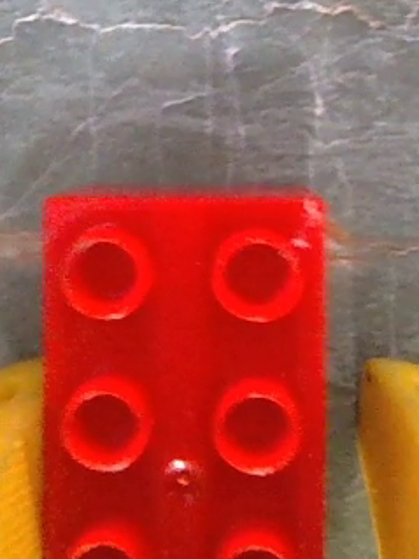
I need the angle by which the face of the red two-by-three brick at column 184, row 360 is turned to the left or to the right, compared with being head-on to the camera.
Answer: Left by 4°.
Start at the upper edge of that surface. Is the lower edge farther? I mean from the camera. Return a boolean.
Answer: True
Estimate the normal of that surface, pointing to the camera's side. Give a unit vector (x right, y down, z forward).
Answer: [-0.04, 0.22, -0.98]
